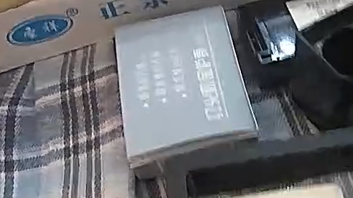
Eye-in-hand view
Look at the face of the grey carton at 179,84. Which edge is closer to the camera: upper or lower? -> the lower edge
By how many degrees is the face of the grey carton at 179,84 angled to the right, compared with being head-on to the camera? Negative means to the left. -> -12
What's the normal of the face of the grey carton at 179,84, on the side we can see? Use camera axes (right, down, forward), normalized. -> (-0.18, -0.56, -0.80)
